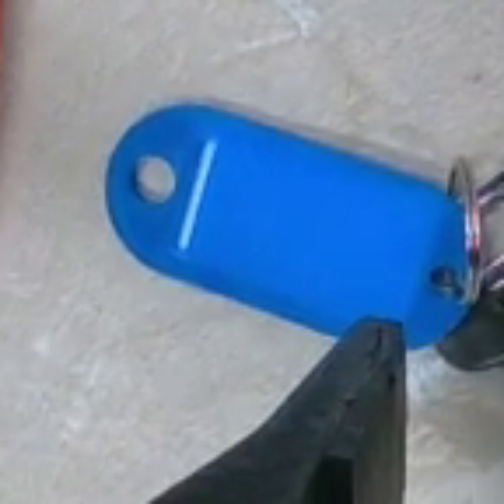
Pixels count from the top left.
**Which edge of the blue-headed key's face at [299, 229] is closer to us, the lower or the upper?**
upper

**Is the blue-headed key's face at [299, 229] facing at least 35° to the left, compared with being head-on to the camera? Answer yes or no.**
no

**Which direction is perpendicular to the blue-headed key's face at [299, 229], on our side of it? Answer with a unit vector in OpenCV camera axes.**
x=-0.31, y=0.15, z=-0.94

